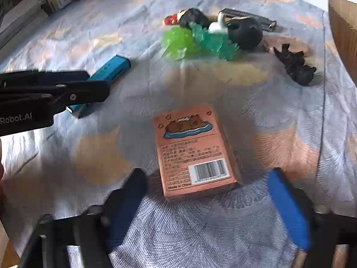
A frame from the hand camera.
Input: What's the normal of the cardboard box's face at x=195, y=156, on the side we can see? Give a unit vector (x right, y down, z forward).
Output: x=-0.16, y=-0.48, z=-0.86
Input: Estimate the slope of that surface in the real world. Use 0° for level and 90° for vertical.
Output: 2°
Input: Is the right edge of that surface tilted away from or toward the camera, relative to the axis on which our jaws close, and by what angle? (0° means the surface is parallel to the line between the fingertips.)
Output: 2° toward the camera
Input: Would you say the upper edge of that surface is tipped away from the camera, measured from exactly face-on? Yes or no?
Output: yes
